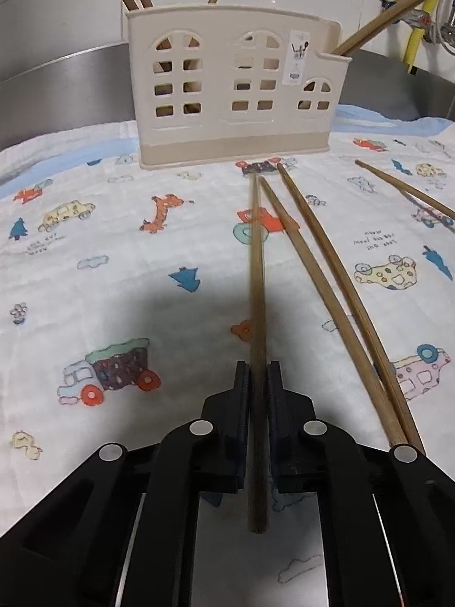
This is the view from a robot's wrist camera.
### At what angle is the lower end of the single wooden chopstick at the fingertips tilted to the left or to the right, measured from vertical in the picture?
1 degree right

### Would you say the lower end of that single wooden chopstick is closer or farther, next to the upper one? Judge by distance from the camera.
closer

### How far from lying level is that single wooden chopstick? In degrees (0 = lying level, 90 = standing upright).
1 degree

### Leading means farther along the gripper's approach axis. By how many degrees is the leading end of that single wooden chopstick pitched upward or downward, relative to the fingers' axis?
38 degrees up

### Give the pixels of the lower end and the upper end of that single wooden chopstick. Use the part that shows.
(260, 533) and (255, 171)

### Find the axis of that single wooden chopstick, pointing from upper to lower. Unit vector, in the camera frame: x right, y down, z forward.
x=-0.05, y=0.81, z=-0.58

